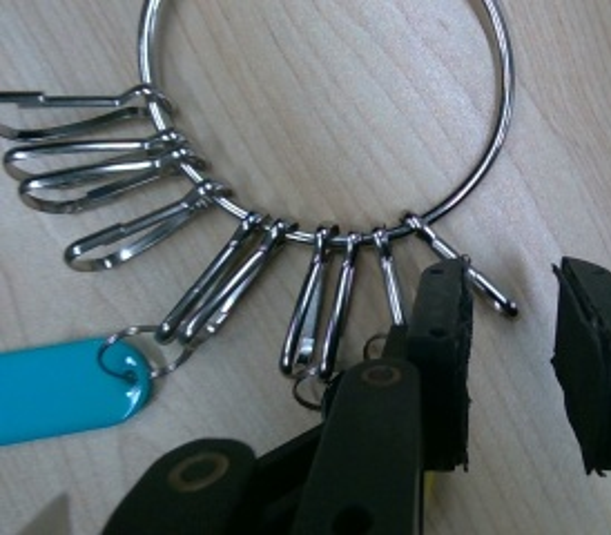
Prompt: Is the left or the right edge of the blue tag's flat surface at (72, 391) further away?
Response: left

